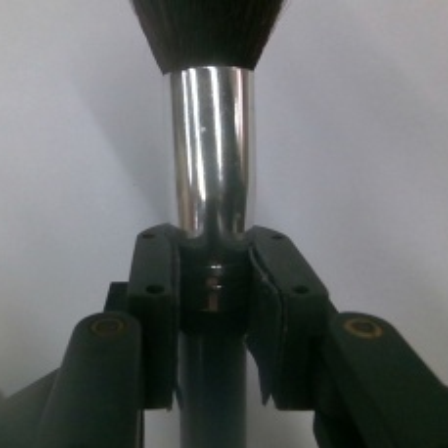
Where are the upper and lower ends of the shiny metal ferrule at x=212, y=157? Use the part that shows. x=211, y=66 and x=213, y=243
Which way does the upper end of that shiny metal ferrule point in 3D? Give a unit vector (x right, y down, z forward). x=-0.01, y=-0.98, z=-0.21
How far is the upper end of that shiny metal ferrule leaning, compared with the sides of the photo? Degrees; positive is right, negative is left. -1
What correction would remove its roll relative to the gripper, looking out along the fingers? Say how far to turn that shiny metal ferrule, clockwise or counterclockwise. turn it clockwise by 2°
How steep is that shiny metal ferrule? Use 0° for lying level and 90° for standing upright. 23°
